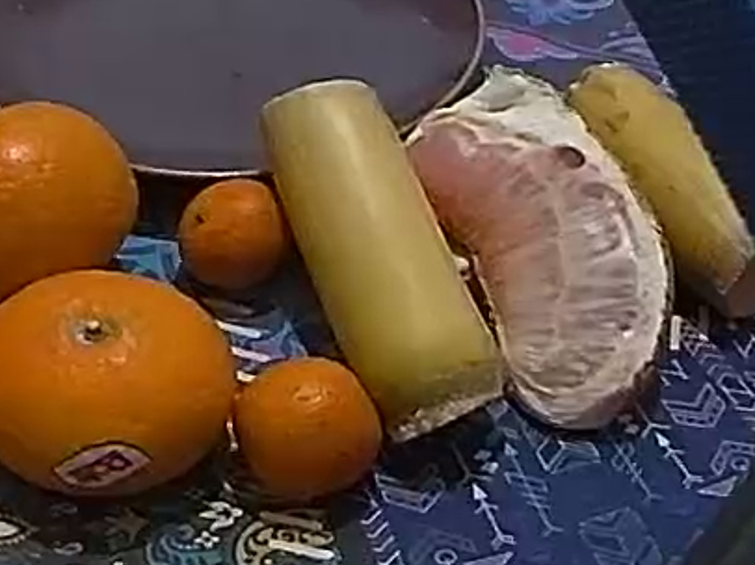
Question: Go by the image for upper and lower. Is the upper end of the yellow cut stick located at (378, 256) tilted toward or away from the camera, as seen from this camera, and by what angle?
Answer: 24° away.

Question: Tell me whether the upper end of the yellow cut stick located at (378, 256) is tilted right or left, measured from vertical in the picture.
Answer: Left.

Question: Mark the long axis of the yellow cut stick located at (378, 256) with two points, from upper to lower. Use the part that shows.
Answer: (307, 84) and (449, 425)

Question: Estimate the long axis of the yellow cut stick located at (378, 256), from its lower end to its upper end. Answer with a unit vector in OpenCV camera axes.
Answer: (-0.34, -0.86, 0.38)

